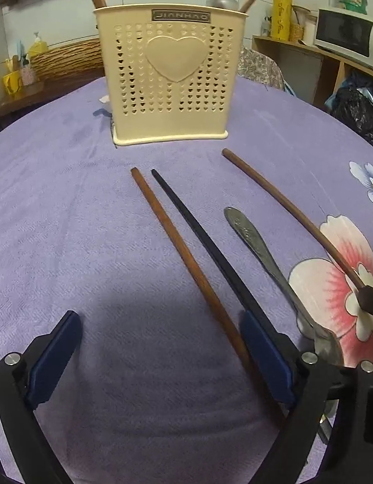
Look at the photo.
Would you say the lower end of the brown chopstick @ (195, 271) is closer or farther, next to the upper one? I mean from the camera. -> closer
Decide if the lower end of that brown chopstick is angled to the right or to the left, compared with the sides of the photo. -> to the right
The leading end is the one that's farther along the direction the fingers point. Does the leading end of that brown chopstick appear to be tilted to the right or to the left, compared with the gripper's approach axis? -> to the left
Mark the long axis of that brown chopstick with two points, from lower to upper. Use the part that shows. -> (255, 375) and (132, 168)
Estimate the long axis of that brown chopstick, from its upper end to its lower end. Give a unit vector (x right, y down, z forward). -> x=0.46, y=0.73, z=-0.50
